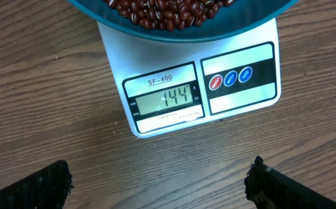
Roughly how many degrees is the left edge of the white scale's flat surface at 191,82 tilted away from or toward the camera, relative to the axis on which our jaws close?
toward by 3°

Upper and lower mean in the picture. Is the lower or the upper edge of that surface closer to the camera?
upper

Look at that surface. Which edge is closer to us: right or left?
left

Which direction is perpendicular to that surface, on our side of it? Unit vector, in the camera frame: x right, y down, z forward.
(0.08, 0.29, -0.96)

